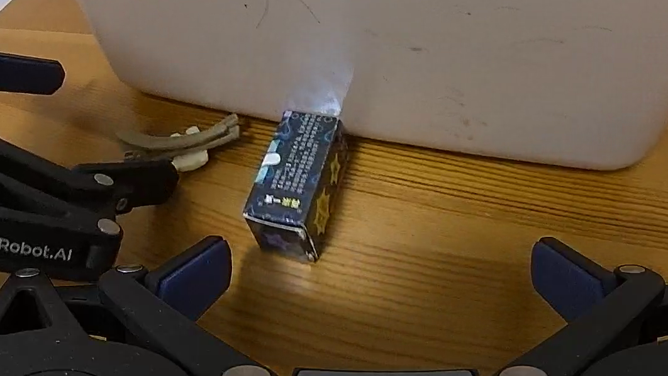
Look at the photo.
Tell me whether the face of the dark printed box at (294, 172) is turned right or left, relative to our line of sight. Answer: left
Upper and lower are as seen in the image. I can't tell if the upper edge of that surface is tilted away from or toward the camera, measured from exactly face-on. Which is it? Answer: away
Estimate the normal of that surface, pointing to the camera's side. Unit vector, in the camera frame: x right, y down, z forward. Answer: (-0.10, -0.58, -0.81)
